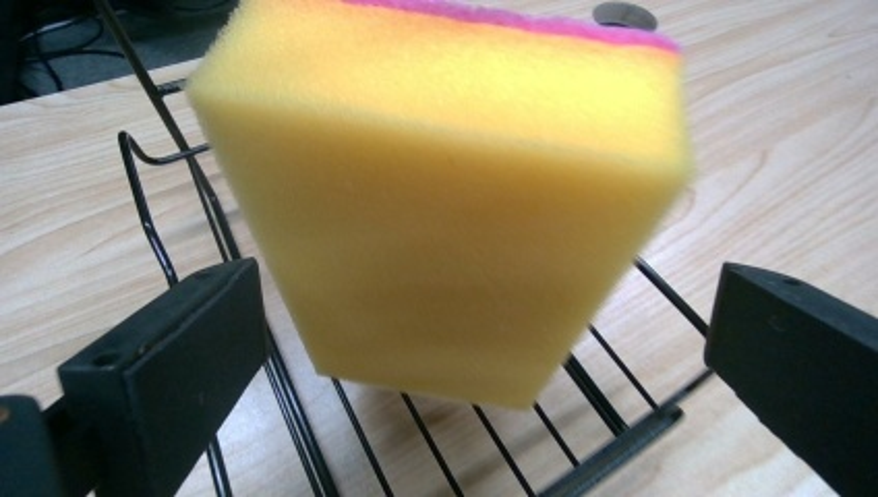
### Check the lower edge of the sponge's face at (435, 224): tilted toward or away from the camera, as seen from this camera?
Away

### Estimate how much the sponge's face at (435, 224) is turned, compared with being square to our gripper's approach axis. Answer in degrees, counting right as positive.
-11

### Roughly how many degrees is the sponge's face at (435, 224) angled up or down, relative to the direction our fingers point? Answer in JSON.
{"direction": "down", "degrees": 36}

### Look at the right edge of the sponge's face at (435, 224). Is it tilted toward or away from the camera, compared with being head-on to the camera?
Toward

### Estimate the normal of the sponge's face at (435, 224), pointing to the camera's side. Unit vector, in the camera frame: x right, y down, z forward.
x=-0.16, y=0.80, z=-0.58

